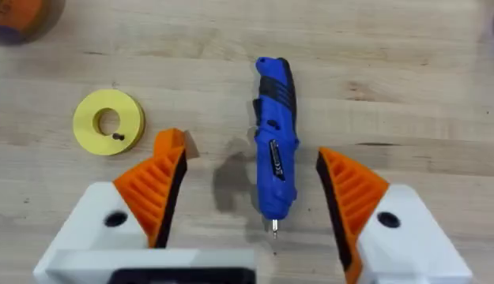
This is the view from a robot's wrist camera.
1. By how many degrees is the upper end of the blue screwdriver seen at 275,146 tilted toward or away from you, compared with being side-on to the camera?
8 degrees away from me.
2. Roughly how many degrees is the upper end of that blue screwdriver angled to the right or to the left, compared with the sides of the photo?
1 degree to the right.
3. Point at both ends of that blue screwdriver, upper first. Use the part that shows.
277,56 and 274,238
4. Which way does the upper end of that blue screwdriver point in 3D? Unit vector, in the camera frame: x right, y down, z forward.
x=0.03, y=-0.99, z=0.14
